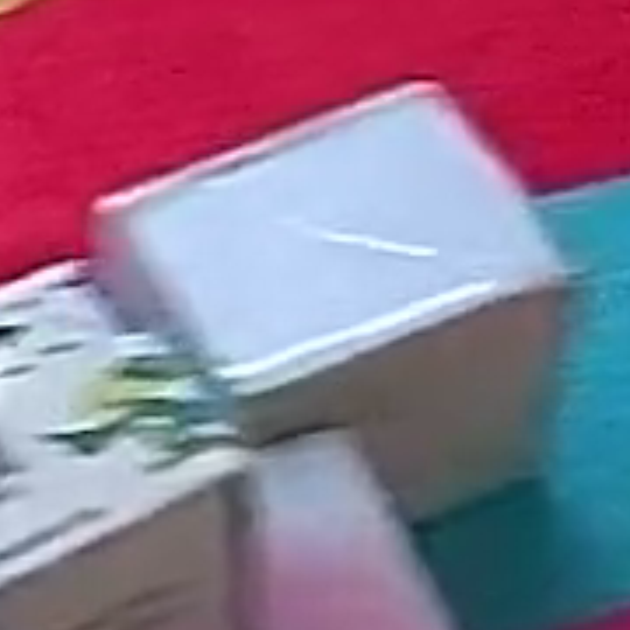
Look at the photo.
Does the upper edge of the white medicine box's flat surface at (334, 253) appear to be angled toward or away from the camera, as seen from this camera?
away from the camera
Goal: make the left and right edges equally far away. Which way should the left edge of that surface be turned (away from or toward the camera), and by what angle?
turn it 6 deg away from the camera
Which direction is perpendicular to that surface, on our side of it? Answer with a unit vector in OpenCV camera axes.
x=0.07, y=-0.64, z=-0.77
